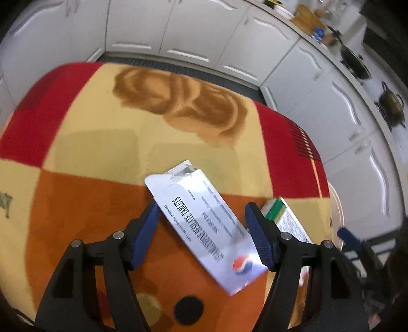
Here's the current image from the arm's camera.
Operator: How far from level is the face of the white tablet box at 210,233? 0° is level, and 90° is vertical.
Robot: 5°.
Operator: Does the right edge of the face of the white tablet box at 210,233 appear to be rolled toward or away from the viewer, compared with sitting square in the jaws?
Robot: Away.
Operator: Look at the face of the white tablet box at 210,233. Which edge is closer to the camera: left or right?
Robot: Left.
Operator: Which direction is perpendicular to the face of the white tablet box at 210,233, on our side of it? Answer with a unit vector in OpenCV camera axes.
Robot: x=0.34, y=-0.32, z=-0.89
